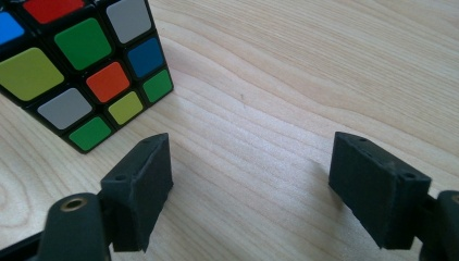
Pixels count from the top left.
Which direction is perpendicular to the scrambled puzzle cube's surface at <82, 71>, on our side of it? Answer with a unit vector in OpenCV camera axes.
[0.70, 0.53, -0.48]
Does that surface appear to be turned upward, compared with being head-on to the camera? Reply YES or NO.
NO
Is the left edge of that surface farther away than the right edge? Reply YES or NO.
NO
